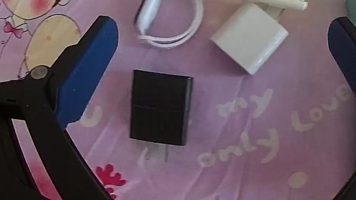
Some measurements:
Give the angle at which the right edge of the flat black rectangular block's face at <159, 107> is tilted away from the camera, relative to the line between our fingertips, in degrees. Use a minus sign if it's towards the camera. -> 4
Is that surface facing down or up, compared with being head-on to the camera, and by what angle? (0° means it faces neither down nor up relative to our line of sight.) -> 3 degrees down
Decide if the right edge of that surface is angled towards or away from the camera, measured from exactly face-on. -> towards the camera
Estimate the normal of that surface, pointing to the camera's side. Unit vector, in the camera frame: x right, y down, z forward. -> x=-0.08, y=0.02, z=-1.00
